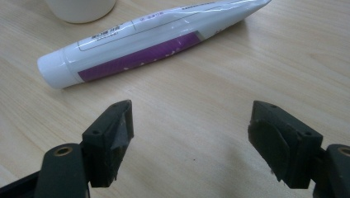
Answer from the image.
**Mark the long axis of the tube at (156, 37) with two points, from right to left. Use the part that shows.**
(270, 0) and (42, 75)

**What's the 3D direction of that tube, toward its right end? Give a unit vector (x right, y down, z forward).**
(0.92, -0.36, 0.15)

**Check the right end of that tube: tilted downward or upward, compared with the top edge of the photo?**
Up

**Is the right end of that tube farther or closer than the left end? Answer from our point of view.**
Farther

